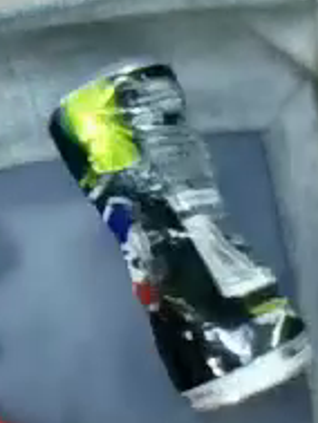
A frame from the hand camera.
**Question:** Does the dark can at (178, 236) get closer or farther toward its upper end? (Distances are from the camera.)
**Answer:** farther

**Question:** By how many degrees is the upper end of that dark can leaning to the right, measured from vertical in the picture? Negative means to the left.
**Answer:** -27

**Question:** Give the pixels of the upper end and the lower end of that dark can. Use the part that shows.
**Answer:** (94, 80) and (257, 395)

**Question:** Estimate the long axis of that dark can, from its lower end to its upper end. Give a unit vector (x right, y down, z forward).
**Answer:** [-0.45, -0.87, 0.19]

